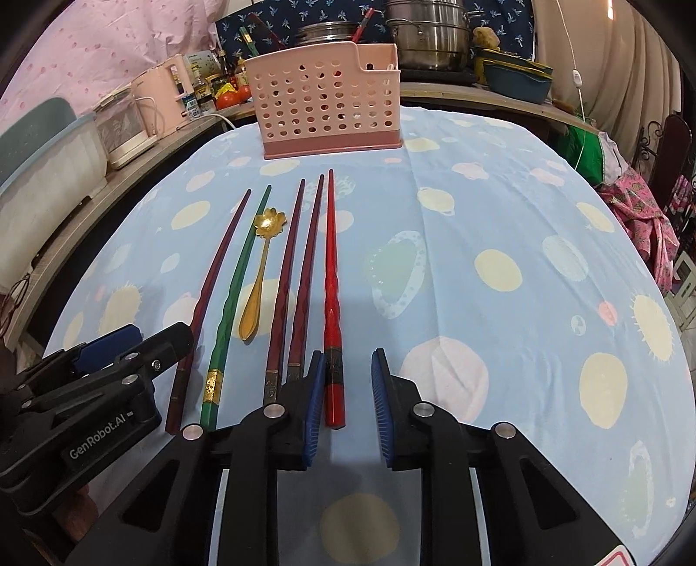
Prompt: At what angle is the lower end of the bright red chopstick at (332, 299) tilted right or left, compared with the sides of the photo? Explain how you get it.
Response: Ends: lower (335, 429); upper (331, 169)
Result: right by 1°

